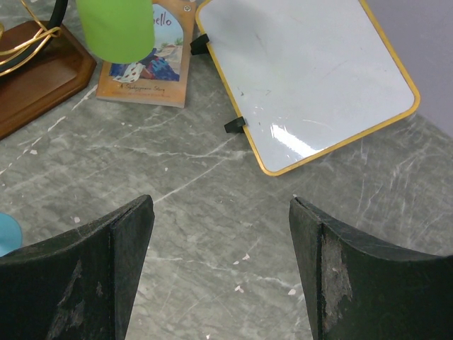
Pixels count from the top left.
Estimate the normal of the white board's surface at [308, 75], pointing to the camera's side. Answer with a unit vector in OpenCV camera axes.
[-0.41, -0.03, -0.91]
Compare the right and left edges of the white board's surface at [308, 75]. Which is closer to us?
Right
